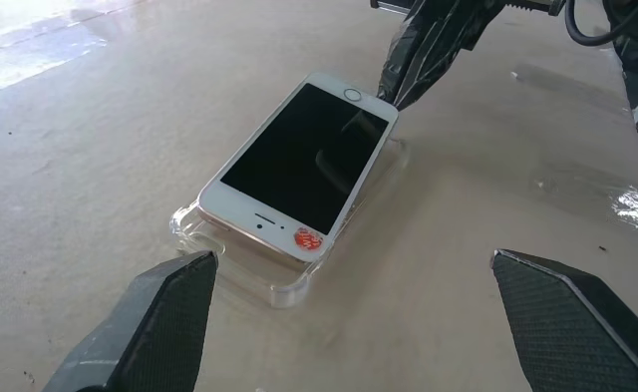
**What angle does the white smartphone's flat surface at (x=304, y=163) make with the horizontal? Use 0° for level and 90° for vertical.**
9°

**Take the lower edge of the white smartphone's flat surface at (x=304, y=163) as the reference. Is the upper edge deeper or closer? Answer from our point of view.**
deeper

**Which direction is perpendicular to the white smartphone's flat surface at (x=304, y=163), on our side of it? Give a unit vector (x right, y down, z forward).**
[0.18, -0.61, -0.77]

